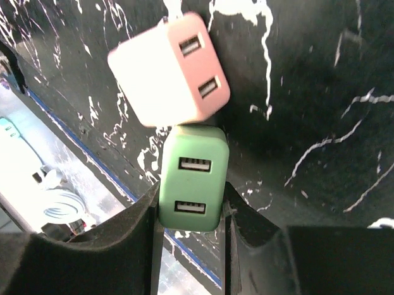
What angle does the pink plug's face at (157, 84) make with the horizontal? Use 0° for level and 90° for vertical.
13°

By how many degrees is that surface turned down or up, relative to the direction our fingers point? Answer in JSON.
{"direction": "up", "degrees": 10}

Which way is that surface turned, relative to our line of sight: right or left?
Left

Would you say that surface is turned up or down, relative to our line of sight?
Down

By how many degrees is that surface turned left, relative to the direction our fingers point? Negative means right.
29

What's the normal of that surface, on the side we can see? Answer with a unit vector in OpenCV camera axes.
x=-0.49, y=0.55, z=-0.68

